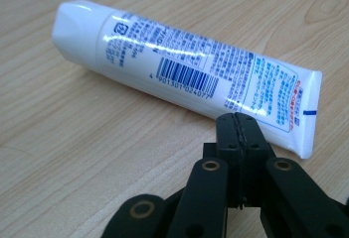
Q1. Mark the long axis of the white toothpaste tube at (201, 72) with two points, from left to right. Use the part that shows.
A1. (54, 24) and (330, 114)

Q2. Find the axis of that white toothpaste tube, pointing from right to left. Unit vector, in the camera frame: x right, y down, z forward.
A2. x=-0.96, y=-0.28, z=0.00

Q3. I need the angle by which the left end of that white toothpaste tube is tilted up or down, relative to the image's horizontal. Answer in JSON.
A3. {"direction": "up", "degrees": 18}

